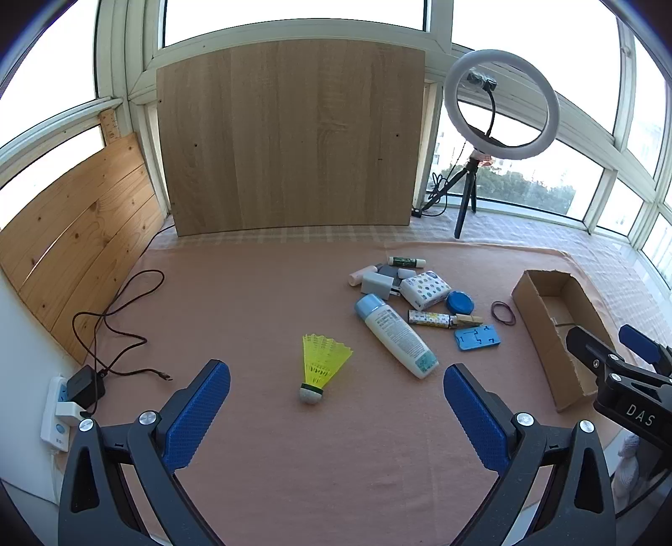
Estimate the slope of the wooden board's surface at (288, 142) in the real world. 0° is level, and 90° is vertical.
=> 81 degrees
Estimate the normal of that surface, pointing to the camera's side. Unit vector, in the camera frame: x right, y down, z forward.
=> (0.09, 0.56, -0.83)
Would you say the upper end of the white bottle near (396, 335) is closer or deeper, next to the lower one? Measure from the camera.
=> deeper
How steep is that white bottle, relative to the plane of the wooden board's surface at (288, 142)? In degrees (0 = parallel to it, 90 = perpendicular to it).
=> 58 degrees
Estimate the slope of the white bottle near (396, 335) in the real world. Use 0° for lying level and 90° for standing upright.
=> 3 degrees
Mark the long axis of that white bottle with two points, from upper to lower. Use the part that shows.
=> (361, 297) and (430, 372)
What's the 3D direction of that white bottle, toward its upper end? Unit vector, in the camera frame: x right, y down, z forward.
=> (-0.57, -0.61, 0.55)
